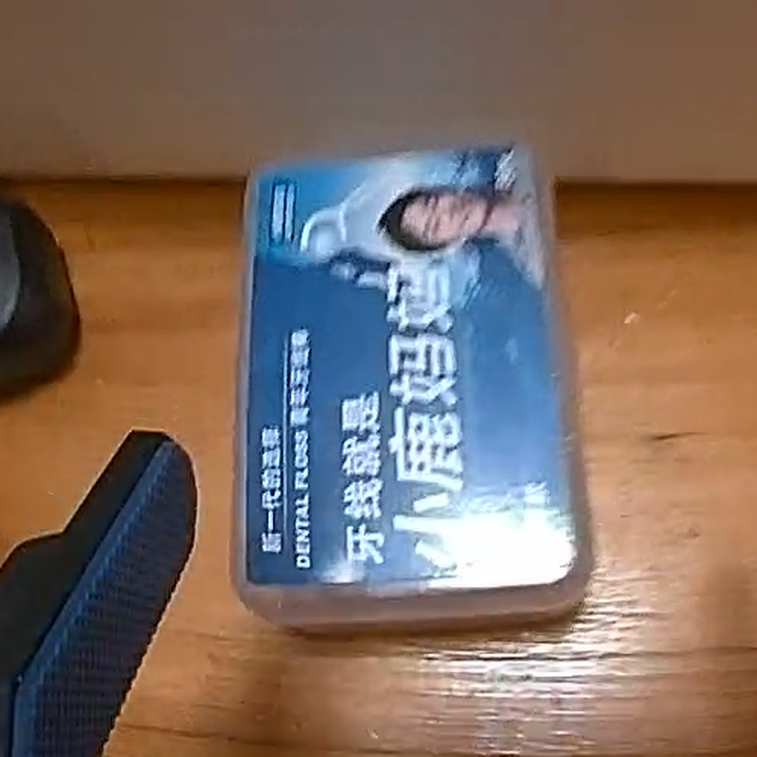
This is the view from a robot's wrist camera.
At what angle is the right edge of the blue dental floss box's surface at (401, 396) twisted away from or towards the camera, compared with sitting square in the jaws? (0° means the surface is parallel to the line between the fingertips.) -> 4° towards
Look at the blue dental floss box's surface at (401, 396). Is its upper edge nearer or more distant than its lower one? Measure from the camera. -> more distant
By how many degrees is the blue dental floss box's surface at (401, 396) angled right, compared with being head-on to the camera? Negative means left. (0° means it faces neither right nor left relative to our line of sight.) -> -9
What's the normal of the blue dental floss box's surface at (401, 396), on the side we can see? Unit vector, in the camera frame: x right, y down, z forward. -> (-0.17, -0.35, -0.92)
